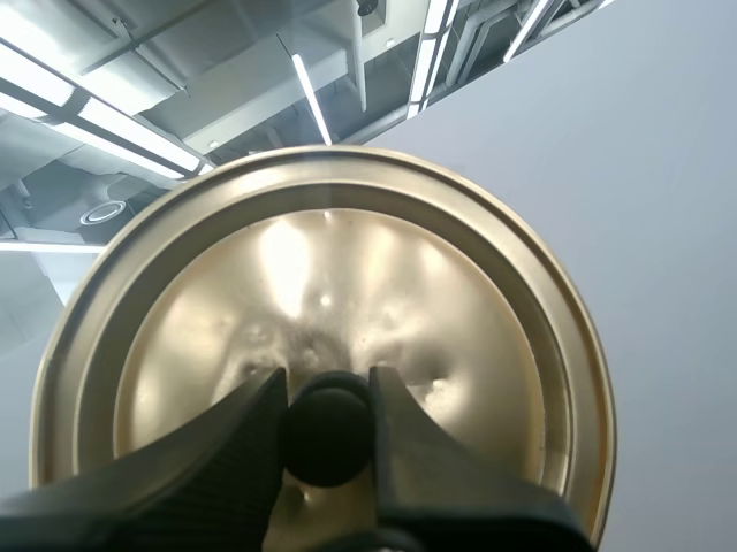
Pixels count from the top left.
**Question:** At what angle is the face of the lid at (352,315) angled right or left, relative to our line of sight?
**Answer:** Right by 1°.

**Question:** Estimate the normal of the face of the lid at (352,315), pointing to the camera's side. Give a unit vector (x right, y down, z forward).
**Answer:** [0.05, -0.15, -0.99]

